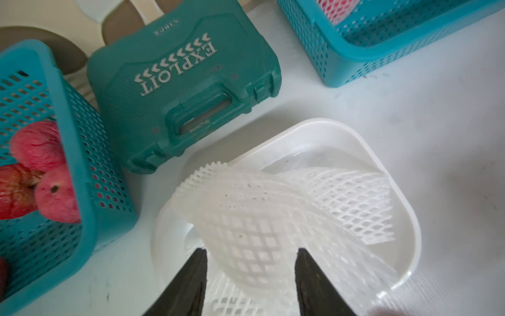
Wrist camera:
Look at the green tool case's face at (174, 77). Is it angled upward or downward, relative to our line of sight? up
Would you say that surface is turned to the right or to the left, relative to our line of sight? left
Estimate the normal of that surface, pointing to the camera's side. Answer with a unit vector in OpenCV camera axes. x=-0.09, y=-0.22, z=-0.97
